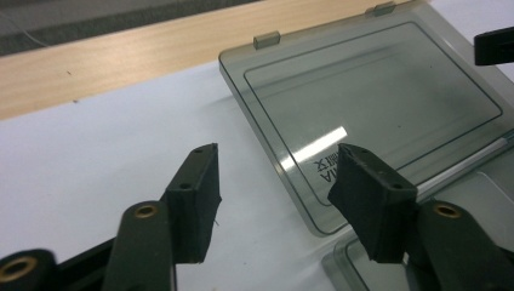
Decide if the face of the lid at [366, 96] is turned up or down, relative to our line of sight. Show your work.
Normal (right, down, forward): x=0.08, y=-0.49, z=-0.87
Result: up
